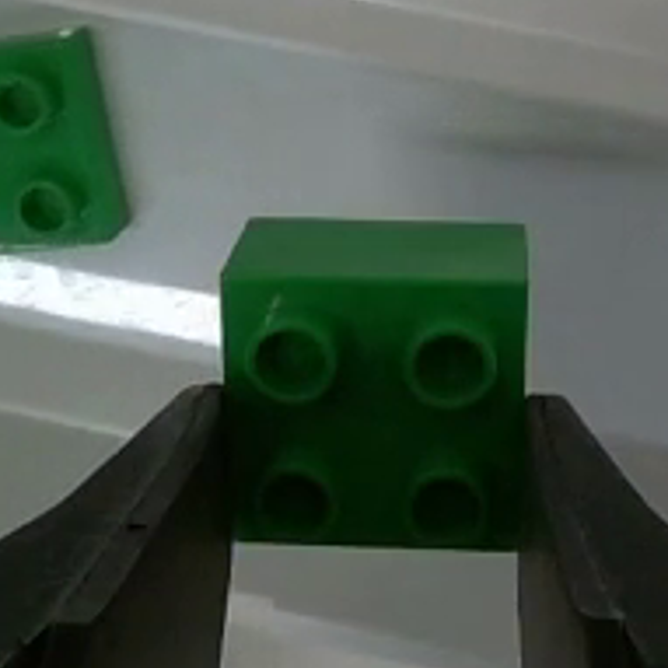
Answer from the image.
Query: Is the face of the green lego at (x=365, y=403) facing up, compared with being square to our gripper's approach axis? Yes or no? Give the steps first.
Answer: Normal (right, down, forward): (-0.08, 0.26, -0.96)
Fingers: (0.05, -0.80, 0.59)
Result: yes
